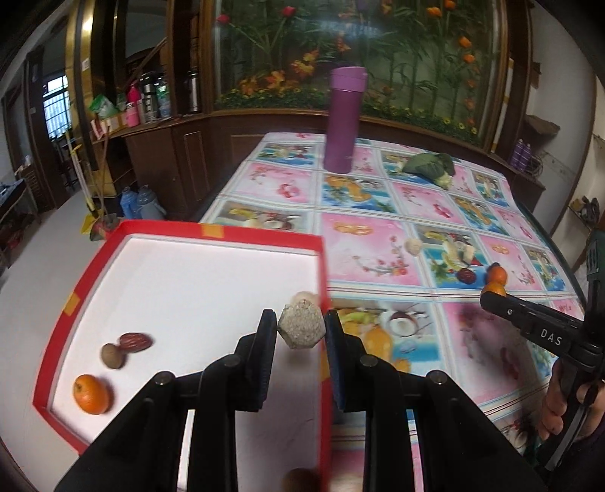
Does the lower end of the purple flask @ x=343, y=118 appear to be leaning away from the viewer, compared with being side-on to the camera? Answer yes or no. Yes.
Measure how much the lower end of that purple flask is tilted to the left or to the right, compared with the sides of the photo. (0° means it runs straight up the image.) 7 deg left.
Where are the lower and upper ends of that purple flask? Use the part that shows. x=336, y=173 and x=349, y=64
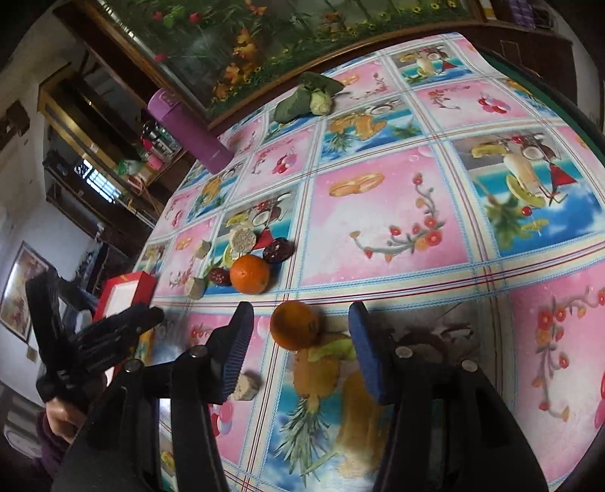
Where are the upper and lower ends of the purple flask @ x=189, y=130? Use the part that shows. x=154, y=94 and x=224, y=168
